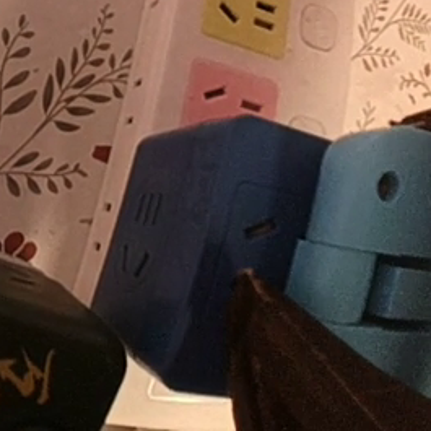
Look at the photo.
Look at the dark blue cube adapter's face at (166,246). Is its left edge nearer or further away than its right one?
Further away
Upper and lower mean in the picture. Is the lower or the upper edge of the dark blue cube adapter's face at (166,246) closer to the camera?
Lower
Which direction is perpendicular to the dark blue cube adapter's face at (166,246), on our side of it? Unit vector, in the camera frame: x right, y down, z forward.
x=-0.82, y=-0.24, z=-0.51
